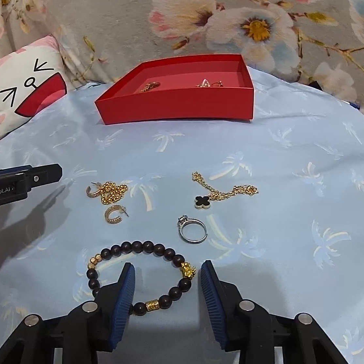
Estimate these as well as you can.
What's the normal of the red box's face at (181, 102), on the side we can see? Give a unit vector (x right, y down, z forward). (-0.19, 0.73, -0.65)
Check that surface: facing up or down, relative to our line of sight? Down
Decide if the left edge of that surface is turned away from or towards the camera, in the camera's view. Away from the camera
